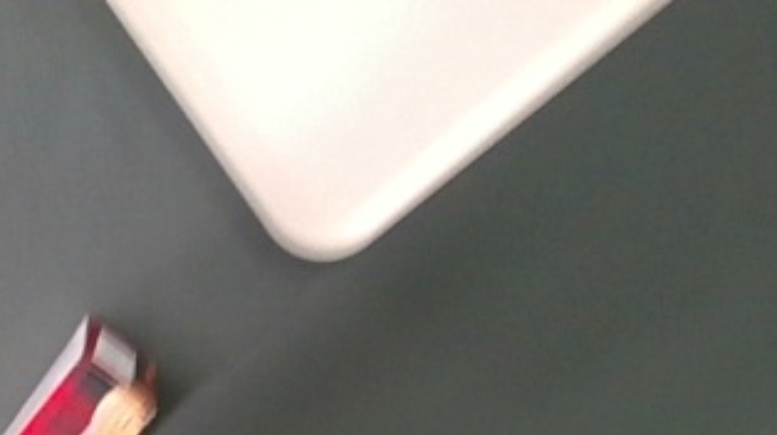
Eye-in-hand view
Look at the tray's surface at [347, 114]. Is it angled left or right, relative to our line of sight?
right

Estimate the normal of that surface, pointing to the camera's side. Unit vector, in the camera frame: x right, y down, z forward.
(0.31, 0.12, -0.94)

